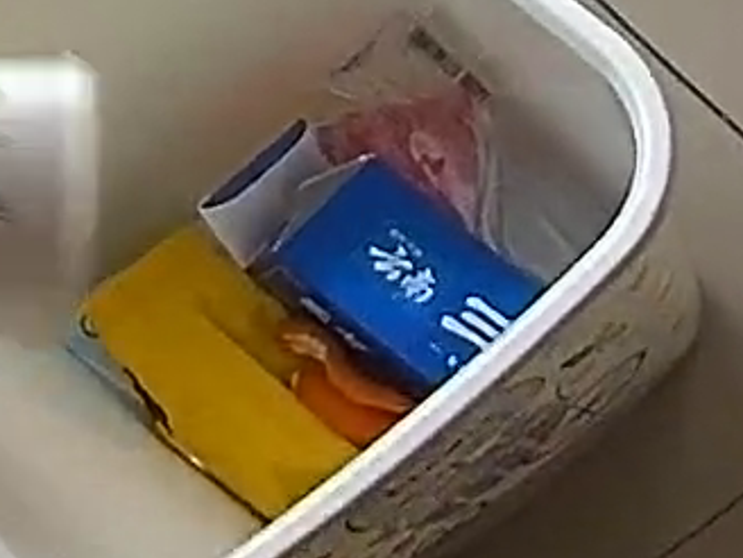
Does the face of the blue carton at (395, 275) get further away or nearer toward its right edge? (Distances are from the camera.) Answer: further away
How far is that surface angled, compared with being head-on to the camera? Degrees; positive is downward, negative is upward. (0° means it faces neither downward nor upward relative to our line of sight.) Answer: -6
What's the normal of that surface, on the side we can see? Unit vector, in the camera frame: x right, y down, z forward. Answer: [0.21, -0.10, -0.97]
